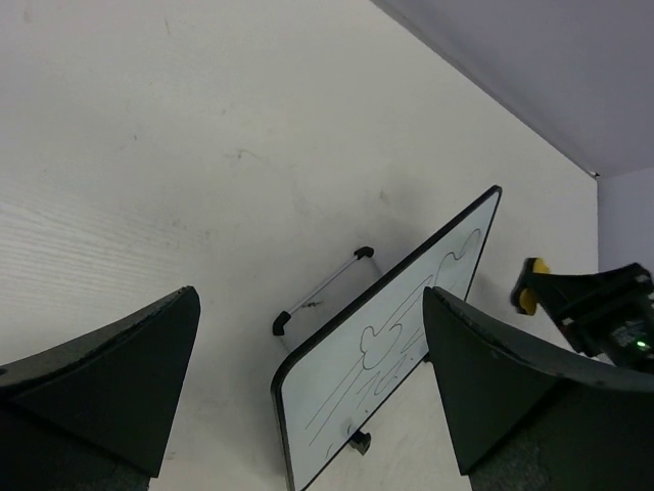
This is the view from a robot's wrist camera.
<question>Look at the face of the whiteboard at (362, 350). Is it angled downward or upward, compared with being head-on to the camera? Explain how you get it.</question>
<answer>Normal (right, down, forward): [0.73, 0.44, -0.52]
Result: downward</answer>
